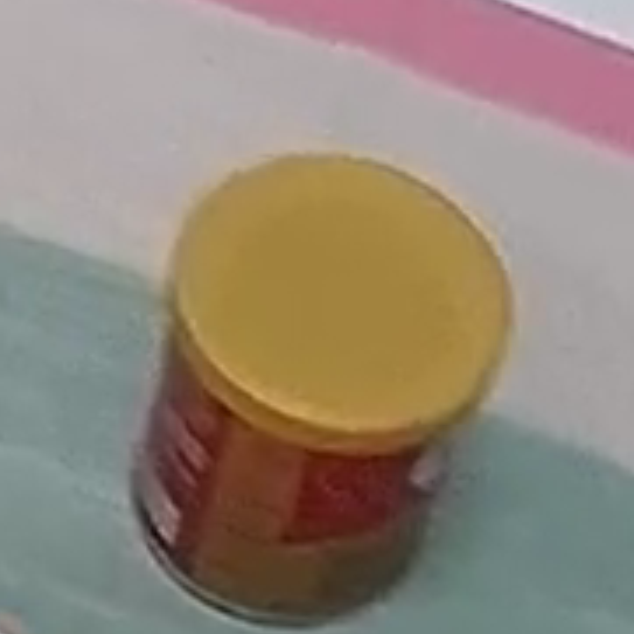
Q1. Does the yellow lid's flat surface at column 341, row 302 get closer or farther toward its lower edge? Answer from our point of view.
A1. Closer.

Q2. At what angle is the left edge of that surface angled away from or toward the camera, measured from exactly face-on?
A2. Toward by 13°.

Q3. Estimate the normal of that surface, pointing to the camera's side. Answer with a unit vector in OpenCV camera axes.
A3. [0.18, -0.59, -0.78]

